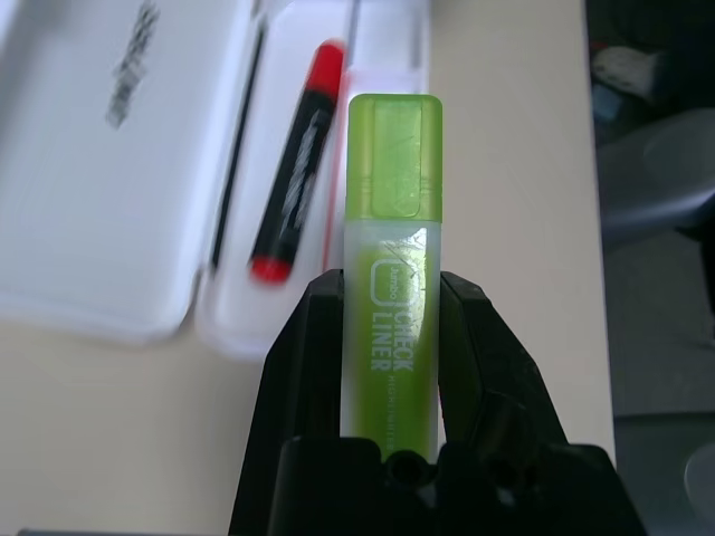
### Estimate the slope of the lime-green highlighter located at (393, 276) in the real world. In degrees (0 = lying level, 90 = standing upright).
11 degrees.

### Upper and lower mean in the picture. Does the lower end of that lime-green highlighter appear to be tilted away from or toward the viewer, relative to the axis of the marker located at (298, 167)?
Away.

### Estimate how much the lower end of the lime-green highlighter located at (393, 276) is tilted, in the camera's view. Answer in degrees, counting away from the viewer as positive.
-8

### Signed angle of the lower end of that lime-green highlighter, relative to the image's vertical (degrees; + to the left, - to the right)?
4

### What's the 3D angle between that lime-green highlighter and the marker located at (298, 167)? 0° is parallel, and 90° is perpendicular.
13 degrees.

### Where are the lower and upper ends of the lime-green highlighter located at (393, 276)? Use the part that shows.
(382, 458) and (404, 95)

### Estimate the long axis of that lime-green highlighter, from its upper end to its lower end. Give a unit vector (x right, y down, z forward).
[-0.07, 0.99, -0.14]

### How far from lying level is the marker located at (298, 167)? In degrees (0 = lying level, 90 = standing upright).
0 degrees.

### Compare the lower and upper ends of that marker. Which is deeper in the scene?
Upper.

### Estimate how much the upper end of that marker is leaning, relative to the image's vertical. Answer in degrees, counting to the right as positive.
16

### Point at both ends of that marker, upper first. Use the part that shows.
(334, 40) and (265, 282)

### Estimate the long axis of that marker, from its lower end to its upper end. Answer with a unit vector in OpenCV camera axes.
[0.20, -0.93, 0.32]

